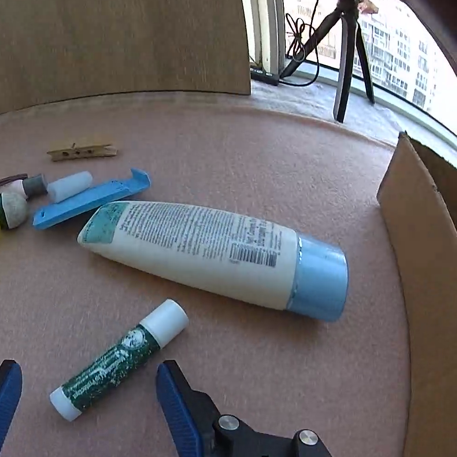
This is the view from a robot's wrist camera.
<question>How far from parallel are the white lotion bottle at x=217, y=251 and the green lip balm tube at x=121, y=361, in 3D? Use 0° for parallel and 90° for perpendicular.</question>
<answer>67°</answer>
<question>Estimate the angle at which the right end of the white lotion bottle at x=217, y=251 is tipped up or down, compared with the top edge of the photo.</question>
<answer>Down by 15°</answer>
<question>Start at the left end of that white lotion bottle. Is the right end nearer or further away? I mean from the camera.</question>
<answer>Nearer</answer>
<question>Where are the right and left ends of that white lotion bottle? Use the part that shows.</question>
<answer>x=348, y=292 and x=80, y=220</answer>
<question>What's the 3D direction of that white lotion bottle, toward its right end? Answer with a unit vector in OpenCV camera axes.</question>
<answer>x=0.97, y=0.21, z=-0.11</answer>
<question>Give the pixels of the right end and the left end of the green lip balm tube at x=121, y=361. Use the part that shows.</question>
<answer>x=181, y=307 and x=57, y=412</answer>
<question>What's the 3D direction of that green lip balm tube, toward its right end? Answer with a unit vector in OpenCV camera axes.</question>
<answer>x=0.58, y=-0.54, z=0.61</answer>
